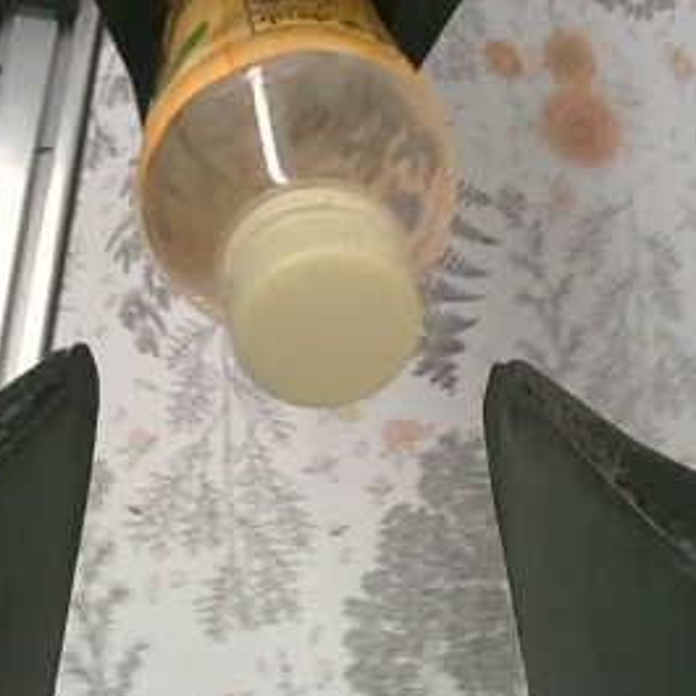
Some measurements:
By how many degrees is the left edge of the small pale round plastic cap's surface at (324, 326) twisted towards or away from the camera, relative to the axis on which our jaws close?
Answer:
Towards the camera by 4 degrees
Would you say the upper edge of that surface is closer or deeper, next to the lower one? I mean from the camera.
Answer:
Closer
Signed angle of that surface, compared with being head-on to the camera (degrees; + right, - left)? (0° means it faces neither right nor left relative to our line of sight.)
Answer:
6
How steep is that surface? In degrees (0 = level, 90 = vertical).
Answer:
45 degrees
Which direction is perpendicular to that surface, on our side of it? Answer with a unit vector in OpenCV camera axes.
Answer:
(0.10, 0.54, -0.84)
